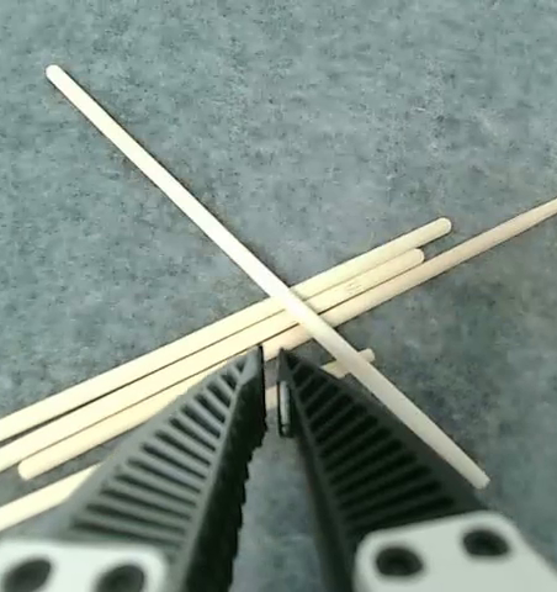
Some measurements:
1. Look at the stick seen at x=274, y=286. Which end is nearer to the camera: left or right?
right
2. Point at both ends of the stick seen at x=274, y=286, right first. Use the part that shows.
x=483, y=486 and x=47, y=68
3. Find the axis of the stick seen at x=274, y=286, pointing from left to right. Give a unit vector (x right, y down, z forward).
x=0.70, y=0.68, z=-0.23
